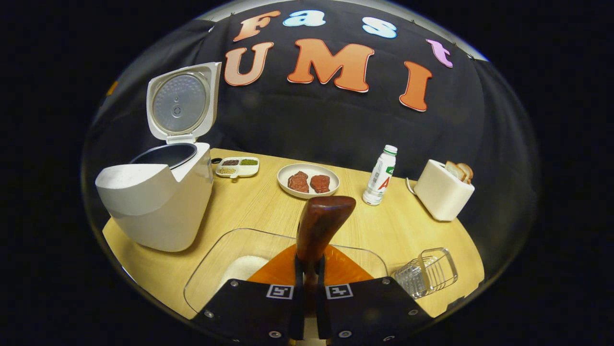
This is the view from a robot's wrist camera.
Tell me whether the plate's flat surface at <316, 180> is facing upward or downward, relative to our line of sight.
Upward.
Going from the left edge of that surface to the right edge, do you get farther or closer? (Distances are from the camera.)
Farther.
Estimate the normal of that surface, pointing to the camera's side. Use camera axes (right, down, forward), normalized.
x=0.11, y=-0.88, z=-0.47
